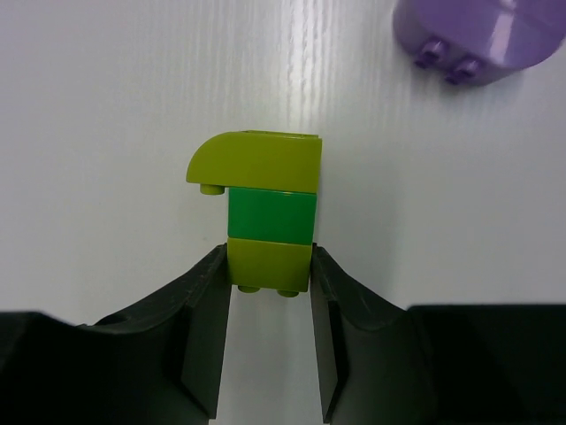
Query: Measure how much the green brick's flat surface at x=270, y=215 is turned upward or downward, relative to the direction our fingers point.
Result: Up by 36°.
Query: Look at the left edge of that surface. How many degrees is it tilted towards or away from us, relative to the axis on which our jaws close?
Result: Away by 4°.
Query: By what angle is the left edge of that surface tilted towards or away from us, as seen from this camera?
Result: Away by 7°.
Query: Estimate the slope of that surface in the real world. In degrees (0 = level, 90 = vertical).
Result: 5°.
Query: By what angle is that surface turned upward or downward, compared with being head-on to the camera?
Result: Down by 14°.
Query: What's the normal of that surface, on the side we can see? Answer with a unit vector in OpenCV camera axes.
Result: x=-0.08, y=0.24, z=-0.97
